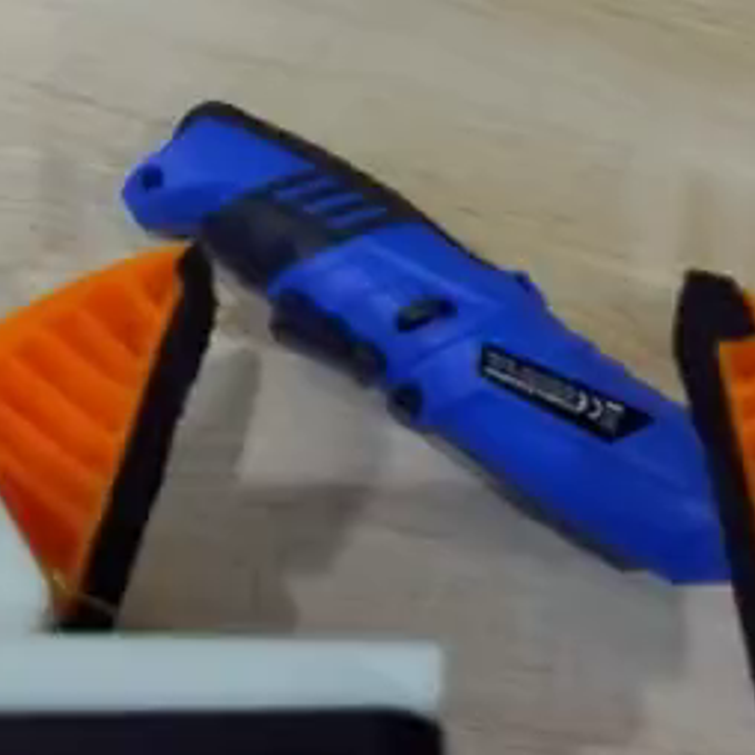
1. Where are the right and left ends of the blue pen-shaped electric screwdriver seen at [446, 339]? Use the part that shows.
[734, 564] and [172, 124]
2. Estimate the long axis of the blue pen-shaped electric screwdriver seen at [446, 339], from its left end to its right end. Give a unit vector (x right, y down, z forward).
[0.77, 0.62, -0.18]
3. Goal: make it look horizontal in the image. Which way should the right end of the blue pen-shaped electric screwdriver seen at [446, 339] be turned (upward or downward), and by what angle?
Turn it 38 degrees up.
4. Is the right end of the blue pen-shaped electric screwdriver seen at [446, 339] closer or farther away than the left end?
Closer.
